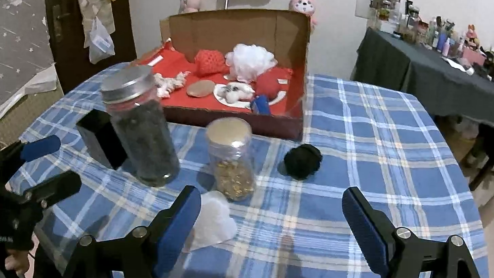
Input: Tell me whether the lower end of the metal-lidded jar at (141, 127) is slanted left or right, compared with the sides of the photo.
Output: Right.
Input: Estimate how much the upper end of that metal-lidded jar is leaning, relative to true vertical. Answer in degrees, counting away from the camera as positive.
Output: -1
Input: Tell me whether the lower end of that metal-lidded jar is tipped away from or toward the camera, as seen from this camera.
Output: Away.
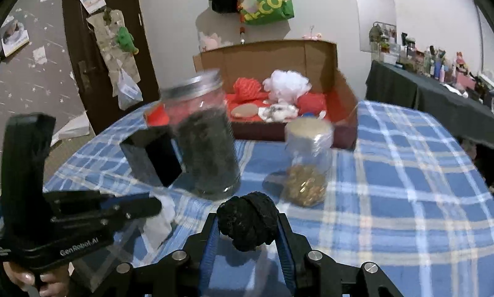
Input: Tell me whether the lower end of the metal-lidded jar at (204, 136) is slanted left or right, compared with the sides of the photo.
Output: Right.
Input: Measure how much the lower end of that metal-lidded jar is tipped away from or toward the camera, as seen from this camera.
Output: 28 deg away.
